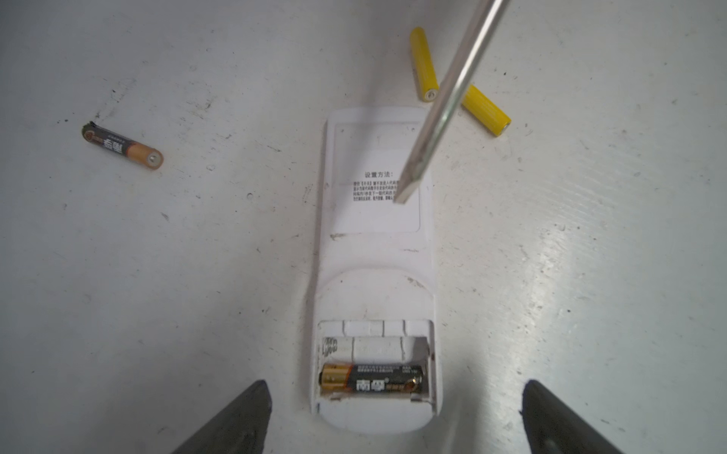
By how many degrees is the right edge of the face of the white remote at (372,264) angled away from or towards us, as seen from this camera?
6 degrees towards us
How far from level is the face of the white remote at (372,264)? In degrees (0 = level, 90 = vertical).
2 degrees
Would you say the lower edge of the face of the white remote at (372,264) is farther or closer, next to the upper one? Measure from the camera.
closer
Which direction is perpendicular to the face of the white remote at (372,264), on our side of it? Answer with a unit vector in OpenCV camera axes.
(-0.13, -0.33, -0.93)
